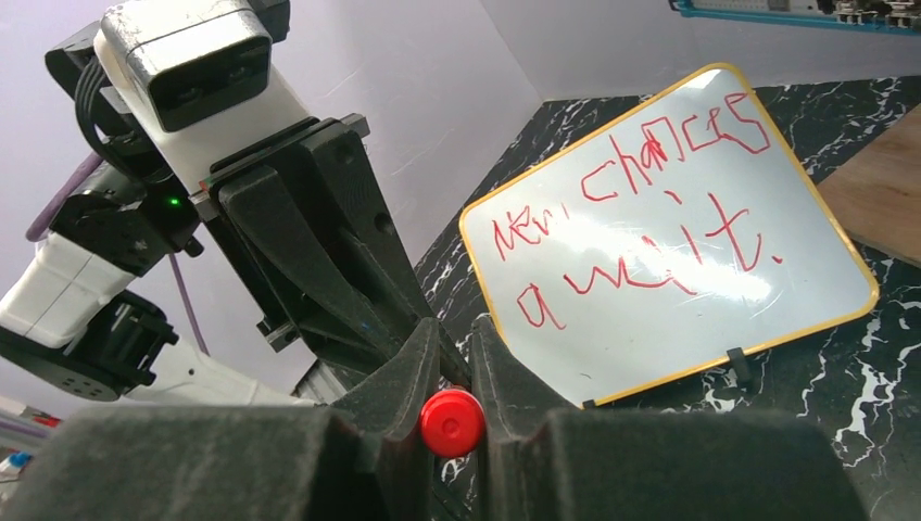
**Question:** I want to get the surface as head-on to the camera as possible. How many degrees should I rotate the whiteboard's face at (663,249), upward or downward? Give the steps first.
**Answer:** Normal (right, down, forward): x=-0.50, y=-0.11, z=-0.86
Result: Turn it 8 degrees down.

